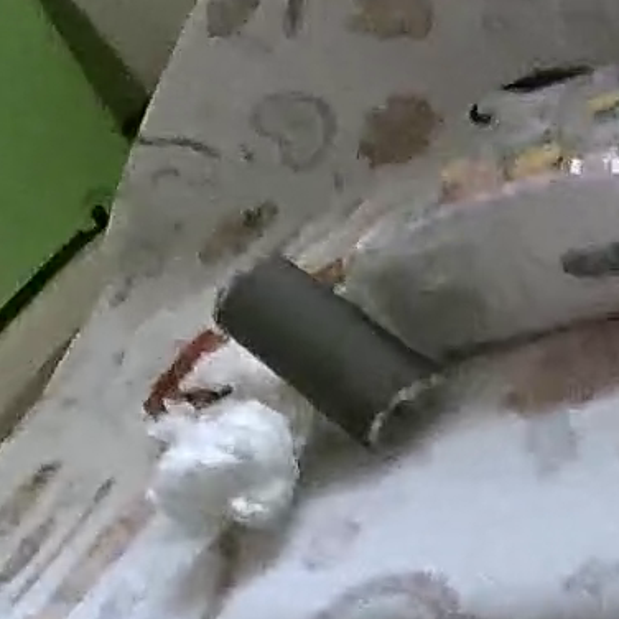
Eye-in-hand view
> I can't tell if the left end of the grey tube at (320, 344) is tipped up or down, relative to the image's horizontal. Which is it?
Up.
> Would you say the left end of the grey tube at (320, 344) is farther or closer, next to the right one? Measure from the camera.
Farther.
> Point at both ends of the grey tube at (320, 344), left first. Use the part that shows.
(237, 277) and (403, 414)
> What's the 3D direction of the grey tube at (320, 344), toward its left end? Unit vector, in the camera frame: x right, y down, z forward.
(-0.58, -0.51, 0.63)
